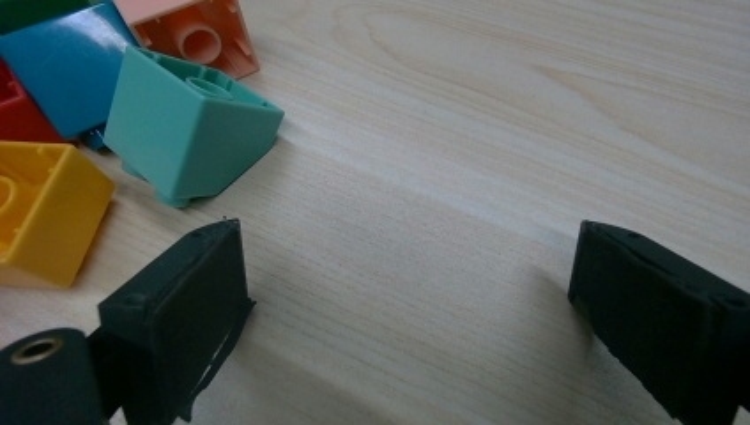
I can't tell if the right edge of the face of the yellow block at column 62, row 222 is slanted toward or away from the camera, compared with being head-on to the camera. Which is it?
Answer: away
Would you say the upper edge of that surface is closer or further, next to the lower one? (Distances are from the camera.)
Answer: closer
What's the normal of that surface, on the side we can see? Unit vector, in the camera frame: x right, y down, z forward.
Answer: (0.99, 0.10, -0.03)
